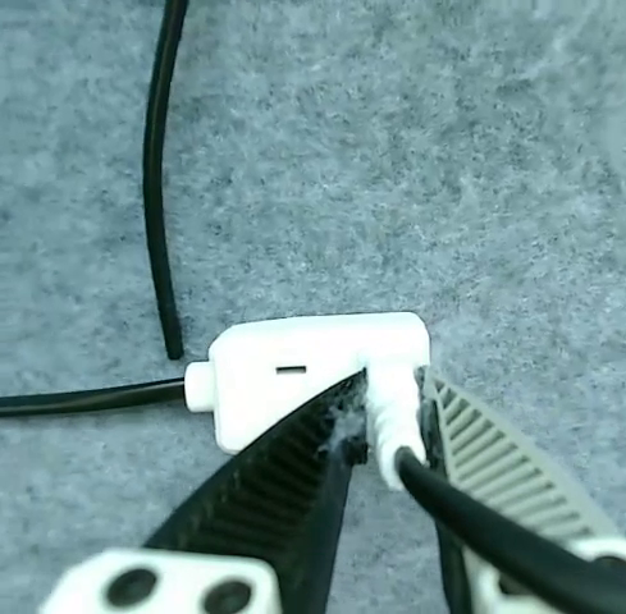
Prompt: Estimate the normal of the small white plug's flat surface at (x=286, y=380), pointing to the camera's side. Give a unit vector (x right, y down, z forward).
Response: (-0.05, 0.07, -1.00)

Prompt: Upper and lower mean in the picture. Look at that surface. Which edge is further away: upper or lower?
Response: The lower edge.

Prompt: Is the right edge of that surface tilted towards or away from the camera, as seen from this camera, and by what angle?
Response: 5 deg towards the camera.

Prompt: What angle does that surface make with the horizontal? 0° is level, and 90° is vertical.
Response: 16 deg.

